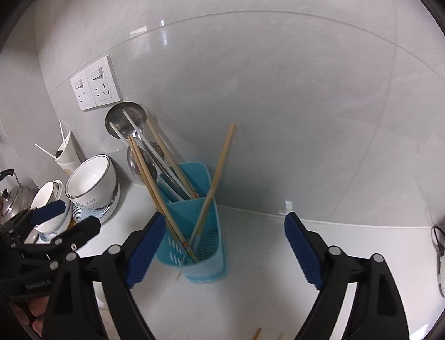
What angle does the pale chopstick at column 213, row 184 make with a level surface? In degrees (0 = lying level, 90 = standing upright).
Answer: 44°
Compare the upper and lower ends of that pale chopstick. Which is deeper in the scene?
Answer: lower
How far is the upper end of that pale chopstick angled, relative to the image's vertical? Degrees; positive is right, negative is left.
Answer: 19
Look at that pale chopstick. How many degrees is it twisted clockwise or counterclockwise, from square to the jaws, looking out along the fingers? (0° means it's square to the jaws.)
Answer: 20° clockwise
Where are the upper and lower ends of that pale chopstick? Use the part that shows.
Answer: column 235, row 123 and column 192, row 245
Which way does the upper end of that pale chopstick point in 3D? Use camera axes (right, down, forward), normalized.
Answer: [0.33, -0.94, -0.09]
